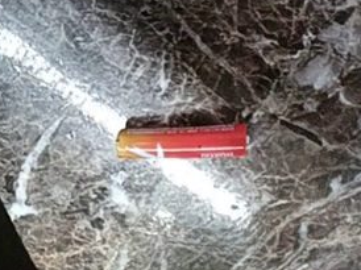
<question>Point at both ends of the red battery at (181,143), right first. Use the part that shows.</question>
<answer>(246,141) and (117,142)</answer>
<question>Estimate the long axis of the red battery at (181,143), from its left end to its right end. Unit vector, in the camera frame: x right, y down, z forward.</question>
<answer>(0.99, 0.03, -0.12)</answer>
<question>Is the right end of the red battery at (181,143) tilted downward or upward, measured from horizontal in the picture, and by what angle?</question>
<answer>0 degrees</answer>
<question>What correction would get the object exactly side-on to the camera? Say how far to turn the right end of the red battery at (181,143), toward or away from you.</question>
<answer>Turn it 7 degrees away from me</answer>
